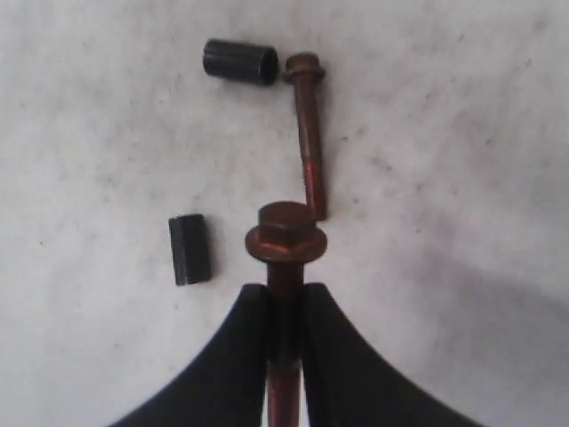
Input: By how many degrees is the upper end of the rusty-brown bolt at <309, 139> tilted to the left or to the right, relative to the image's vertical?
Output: Left by 6 degrees.
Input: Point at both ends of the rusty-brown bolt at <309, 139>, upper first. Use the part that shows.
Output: <301, 53> and <318, 220>
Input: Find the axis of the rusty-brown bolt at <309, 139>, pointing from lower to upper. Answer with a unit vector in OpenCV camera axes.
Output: [-0.10, -0.99, -0.06]
